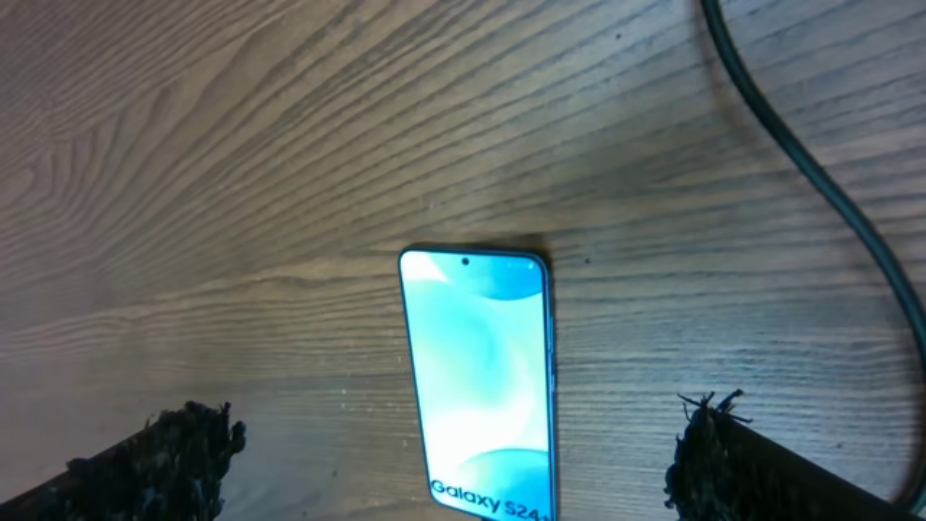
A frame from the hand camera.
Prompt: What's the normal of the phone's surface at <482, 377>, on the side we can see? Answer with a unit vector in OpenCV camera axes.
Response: x=-0.43, y=0.31, z=-0.85

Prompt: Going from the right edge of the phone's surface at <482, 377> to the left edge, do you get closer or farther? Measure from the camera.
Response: farther

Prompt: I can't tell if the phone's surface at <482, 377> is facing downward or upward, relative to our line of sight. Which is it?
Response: downward

